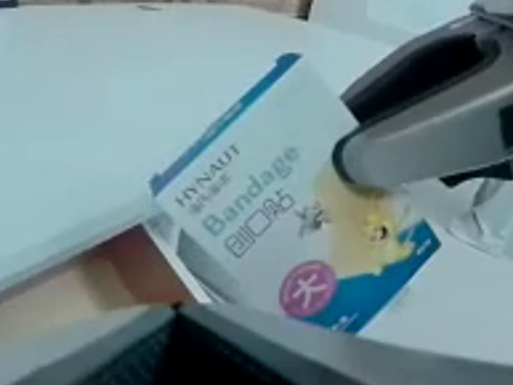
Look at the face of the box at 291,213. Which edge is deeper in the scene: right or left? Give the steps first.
Normal (right, down, forward): x=0.32, y=0.29, z=-0.90
Result: the right edge
